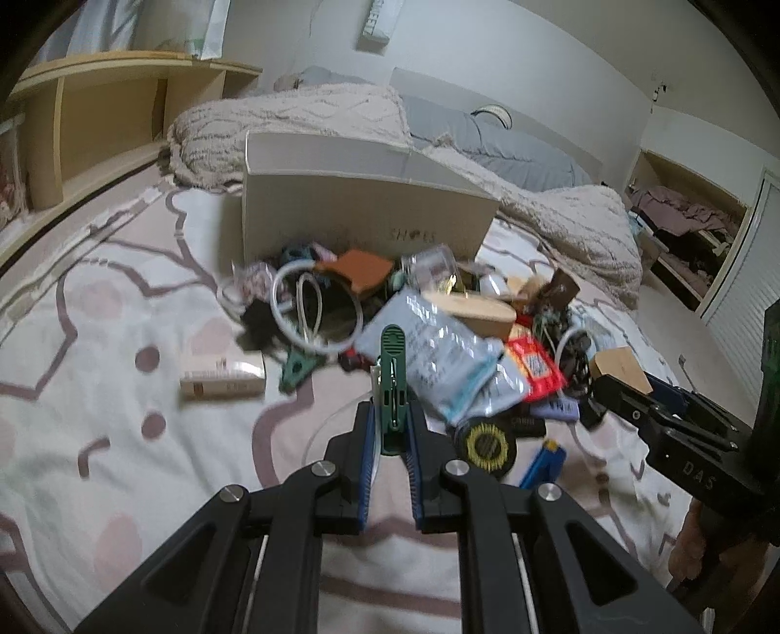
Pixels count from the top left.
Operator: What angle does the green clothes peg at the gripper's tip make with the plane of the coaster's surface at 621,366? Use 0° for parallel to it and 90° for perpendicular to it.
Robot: 13°.
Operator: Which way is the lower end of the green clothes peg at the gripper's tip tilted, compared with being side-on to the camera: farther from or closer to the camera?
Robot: Closer to the camera.
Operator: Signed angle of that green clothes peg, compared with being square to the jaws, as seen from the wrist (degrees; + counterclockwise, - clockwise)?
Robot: 1
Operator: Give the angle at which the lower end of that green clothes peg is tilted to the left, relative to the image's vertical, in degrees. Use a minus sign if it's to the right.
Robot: -1
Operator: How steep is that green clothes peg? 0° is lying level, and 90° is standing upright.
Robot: 18°.
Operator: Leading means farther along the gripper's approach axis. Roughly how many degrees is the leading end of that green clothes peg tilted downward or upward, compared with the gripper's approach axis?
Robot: Upward by 46°.
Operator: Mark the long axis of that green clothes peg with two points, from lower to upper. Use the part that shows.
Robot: 393,456 and 390,324
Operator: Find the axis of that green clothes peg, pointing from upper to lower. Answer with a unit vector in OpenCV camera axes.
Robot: x=0.02, y=0.84, z=-0.53
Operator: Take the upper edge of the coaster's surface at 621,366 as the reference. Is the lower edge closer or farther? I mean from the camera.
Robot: Closer.
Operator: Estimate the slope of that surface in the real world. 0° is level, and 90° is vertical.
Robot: 8°.
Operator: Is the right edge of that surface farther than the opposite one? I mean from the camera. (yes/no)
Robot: Yes.
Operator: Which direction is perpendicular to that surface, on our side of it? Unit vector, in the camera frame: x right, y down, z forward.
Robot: x=0.17, y=-0.70, z=-0.69
